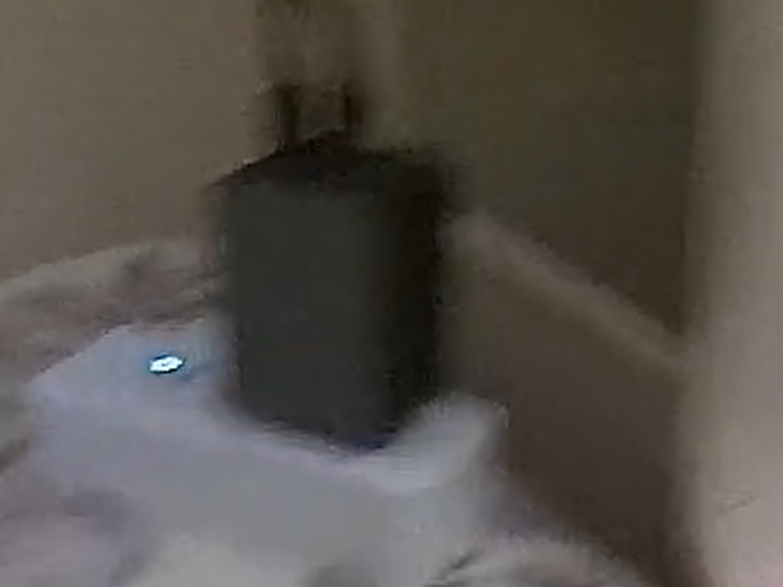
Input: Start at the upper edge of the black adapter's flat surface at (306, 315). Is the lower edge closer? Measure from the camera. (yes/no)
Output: no
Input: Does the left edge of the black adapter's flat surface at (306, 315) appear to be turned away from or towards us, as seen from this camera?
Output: away from us
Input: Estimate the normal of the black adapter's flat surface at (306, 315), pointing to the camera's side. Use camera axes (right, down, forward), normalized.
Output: [-0.40, 0.36, -0.84]
